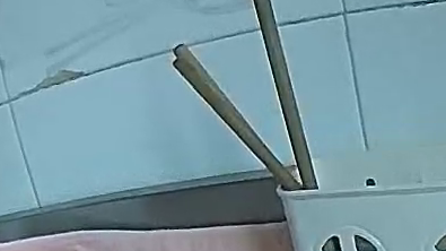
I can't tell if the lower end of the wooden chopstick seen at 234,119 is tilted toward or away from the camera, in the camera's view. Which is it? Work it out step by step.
Ends: lower 294,190; upper 173,49
Axis, upper to lower (right, down, forward): [0.64, 0.74, 0.22]
Result: away from the camera
